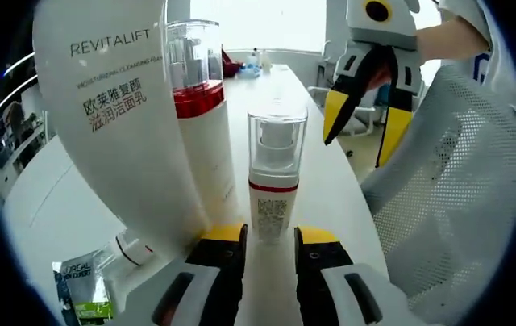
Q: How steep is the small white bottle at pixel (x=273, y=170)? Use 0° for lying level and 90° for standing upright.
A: 87°
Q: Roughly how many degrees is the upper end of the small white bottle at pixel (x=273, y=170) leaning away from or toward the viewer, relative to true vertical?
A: 3° away
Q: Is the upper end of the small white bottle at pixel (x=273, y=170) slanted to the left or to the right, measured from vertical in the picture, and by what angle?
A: 4° right
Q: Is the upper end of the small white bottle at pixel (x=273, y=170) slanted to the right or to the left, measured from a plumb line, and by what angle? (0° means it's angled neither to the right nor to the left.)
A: 0°
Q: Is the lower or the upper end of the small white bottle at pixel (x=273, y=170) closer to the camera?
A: Upper
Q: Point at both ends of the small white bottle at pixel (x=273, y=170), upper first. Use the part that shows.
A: (x=277, y=98) and (x=267, y=242)
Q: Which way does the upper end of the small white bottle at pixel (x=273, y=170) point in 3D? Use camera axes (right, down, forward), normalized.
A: x=0.00, y=-0.82, z=-0.57
